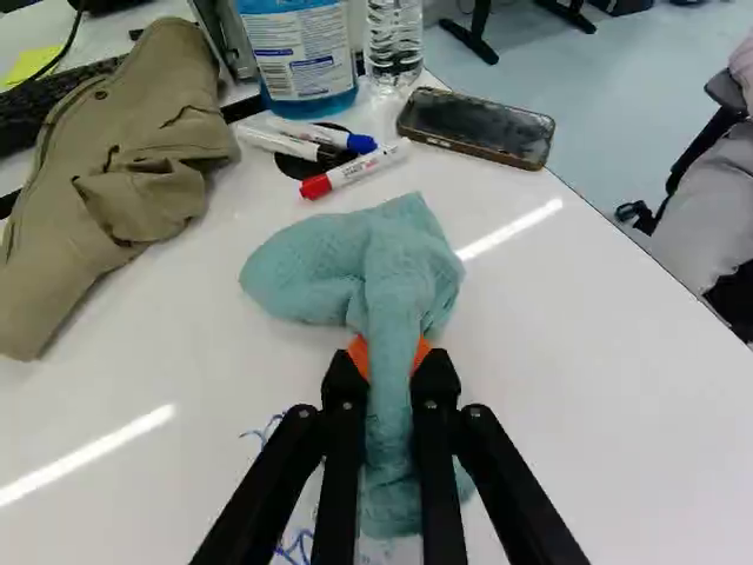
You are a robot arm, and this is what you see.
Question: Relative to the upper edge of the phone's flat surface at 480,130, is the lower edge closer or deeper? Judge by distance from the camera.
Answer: closer

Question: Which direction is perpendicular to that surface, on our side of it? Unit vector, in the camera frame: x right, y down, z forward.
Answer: (-0.04, -0.44, -0.90)

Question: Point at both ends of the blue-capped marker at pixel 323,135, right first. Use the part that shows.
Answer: 377,147 and 265,122

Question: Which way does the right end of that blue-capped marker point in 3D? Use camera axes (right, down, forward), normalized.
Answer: (0.95, 0.27, -0.17)

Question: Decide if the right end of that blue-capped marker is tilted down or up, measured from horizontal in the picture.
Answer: down

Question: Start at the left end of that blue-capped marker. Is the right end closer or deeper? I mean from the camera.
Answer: closer

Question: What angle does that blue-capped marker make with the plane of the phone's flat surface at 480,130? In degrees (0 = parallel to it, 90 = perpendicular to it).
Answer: 0°

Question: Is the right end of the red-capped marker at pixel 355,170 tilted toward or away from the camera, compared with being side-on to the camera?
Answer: away

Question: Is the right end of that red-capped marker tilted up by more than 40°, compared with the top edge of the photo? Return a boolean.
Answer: false

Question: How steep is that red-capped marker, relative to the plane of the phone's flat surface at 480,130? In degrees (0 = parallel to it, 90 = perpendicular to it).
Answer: 1°

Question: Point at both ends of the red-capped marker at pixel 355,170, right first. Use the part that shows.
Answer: 410,145 and 301,194

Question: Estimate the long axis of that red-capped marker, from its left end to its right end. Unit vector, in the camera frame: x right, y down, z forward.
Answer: (0.86, -0.48, 0.18)

